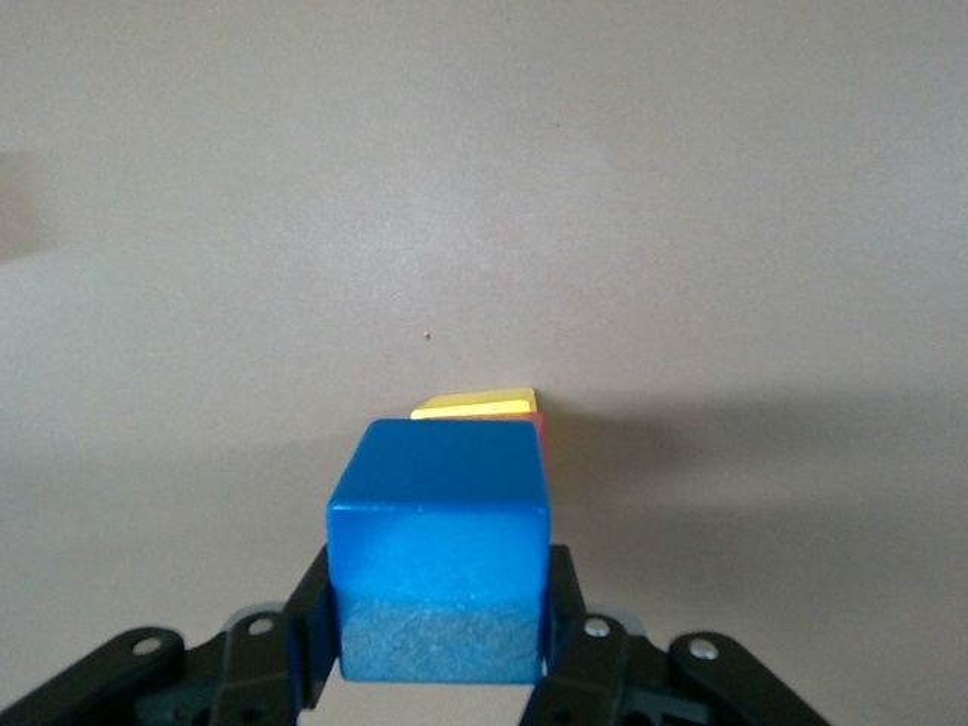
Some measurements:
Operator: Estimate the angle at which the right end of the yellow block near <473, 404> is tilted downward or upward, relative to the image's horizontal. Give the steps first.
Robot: Ends: right <536, 398>; left <410, 410>
Result: upward by 5 degrees
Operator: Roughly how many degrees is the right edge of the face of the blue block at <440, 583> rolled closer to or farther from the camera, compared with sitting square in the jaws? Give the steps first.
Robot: Normal (right, down, forward): x=-0.02, y=0.20, z=-0.98
Line between the fingertips: x=1.00, y=-0.01, z=0.00
Result: closer to the camera by 2 degrees
